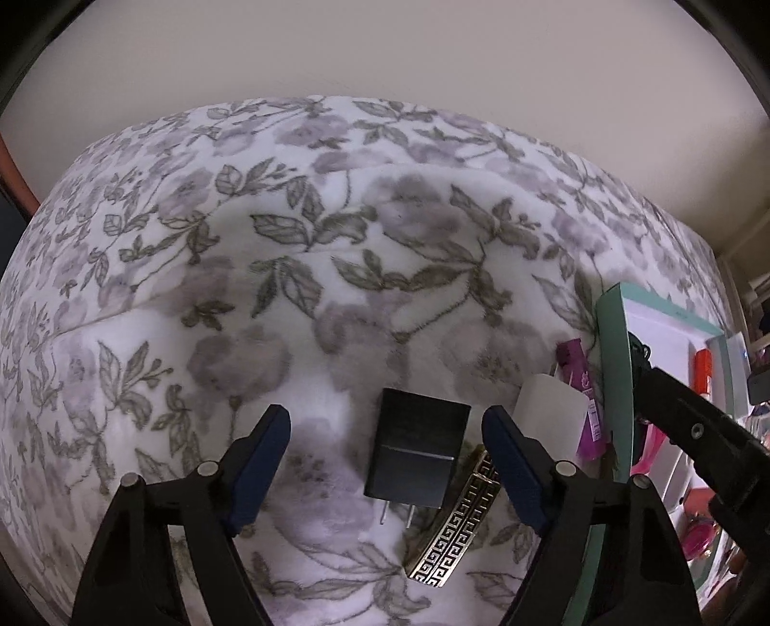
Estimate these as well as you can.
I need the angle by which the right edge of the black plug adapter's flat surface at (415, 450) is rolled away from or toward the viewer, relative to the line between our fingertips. away by 3°
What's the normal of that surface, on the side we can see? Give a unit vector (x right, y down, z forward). (0.06, -0.33, -0.94)
